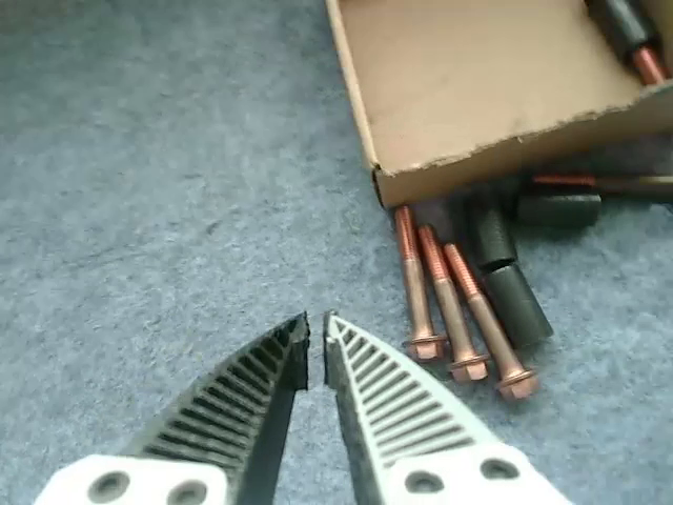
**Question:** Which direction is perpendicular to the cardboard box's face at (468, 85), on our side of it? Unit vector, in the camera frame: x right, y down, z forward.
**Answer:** [-0.21, -0.27, -0.94]

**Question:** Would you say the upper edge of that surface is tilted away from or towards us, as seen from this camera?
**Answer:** away from us

